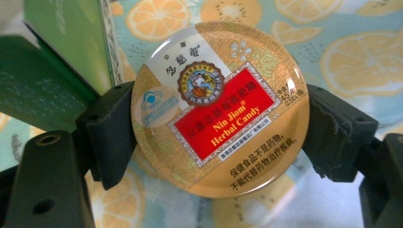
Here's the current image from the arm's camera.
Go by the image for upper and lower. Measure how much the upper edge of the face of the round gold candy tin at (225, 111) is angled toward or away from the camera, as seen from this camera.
away by 5 degrees

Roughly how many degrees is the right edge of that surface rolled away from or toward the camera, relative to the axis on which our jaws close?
toward by 2 degrees

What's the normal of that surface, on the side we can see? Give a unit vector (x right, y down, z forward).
[-0.03, -0.08, -1.00]

